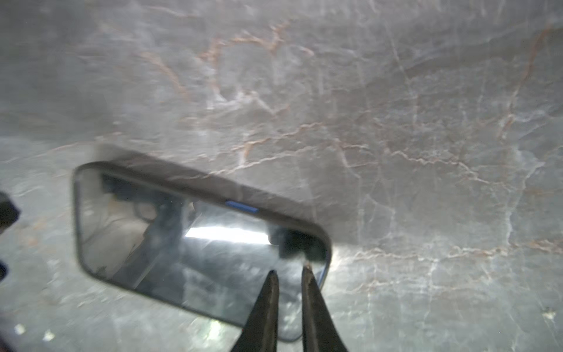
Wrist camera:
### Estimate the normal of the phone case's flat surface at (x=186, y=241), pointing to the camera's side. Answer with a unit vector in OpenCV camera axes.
(-0.18, 0.24, -0.95)

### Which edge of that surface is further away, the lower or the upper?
Lower

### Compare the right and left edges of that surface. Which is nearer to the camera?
Right

